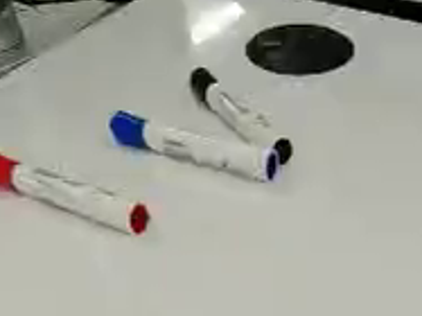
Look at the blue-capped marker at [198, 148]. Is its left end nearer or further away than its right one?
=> Further away.
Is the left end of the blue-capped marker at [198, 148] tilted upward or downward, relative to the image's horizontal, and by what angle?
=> Up by 14°.
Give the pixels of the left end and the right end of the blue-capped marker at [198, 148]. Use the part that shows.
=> [111, 127] and [278, 168]
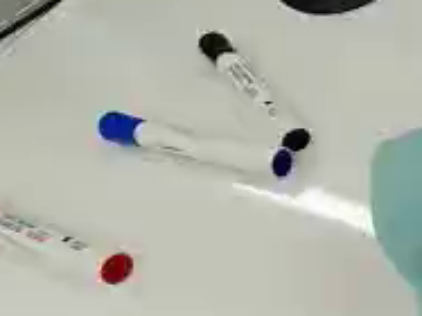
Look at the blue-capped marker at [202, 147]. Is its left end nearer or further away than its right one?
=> Further away.
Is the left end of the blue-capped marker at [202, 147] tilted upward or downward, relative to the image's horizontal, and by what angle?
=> Up by 13°.
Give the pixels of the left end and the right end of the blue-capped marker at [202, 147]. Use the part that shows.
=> [98, 124] and [292, 167]
